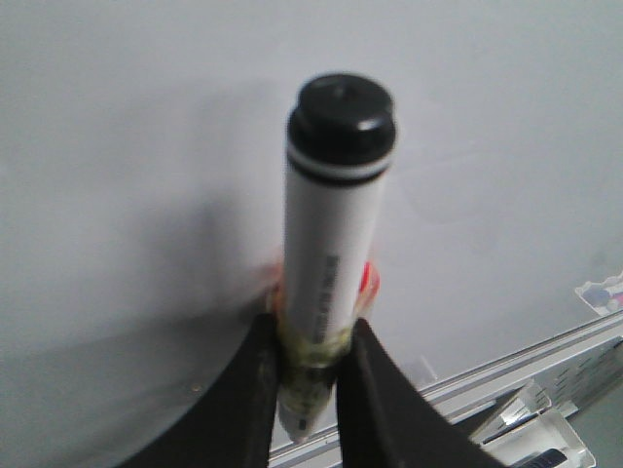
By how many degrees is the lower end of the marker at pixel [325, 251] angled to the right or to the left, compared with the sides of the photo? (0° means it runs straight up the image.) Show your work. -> Ends: lower [302, 440]; upper [348, 74]
Result: 7° left
